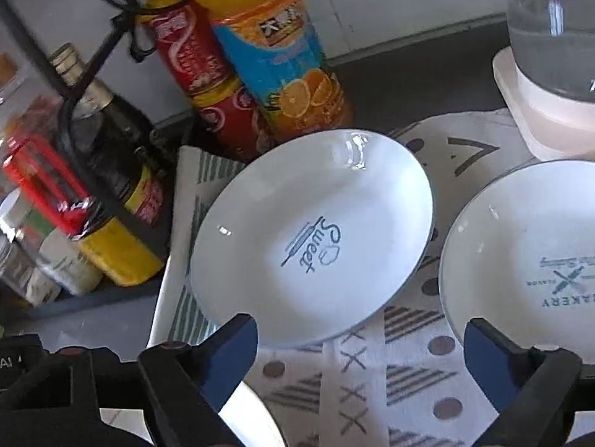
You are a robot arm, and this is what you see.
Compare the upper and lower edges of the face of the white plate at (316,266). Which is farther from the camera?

the upper edge

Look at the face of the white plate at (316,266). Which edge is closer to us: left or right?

the right edge

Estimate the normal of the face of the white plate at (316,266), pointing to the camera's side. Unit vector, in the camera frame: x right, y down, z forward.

(-0.40, -0.57, -0.71)

